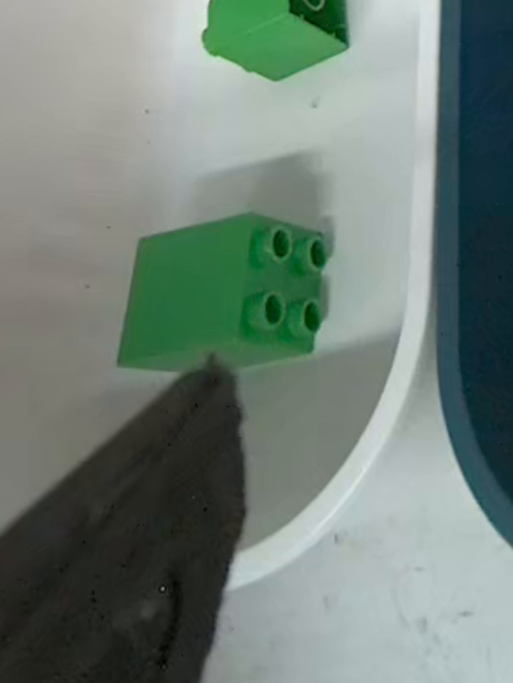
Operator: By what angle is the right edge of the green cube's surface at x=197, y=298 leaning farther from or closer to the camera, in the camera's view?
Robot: 43° closer to the camera
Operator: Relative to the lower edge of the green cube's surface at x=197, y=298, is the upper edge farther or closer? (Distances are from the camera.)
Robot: Farther
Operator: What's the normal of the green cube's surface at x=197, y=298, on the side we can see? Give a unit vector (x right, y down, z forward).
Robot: [-0.64, -0.13, -0.75]
